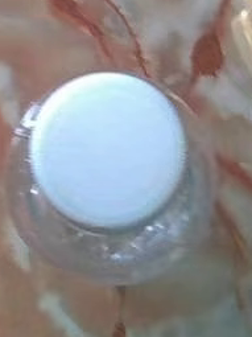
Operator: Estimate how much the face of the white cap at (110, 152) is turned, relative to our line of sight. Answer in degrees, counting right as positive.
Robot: 1
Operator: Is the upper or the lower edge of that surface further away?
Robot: upper
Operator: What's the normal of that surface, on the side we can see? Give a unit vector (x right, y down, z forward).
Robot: [0.04, -0.24, -0.97]
